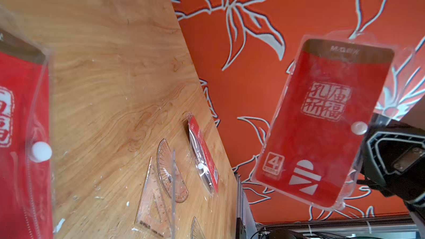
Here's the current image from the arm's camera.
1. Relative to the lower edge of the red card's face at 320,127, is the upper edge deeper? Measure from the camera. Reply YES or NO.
YES
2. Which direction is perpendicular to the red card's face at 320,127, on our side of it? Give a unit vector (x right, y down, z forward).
x=-0.28, y=-0.24, z=-0.93
